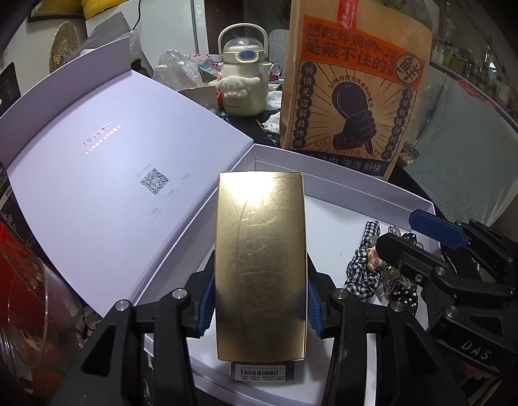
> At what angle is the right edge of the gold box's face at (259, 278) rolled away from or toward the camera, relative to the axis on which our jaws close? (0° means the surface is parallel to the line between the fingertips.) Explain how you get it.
Normal (right, down, forward): (0.05, -0.41, -0.91)
Line between the fingertips: (1.00, 0.01, 0.02)
Result: away from the camera by 2 degrees
